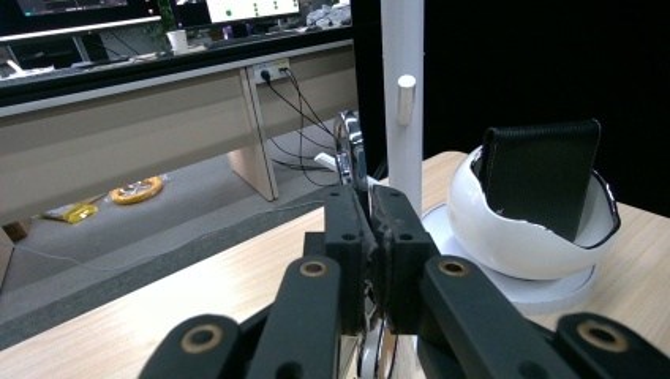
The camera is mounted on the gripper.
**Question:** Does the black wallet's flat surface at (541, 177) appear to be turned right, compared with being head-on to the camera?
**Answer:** Yes.

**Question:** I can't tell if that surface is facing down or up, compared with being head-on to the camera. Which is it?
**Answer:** Down.

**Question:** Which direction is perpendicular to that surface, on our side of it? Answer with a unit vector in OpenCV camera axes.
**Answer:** (0.15, 0.36, -0.92)

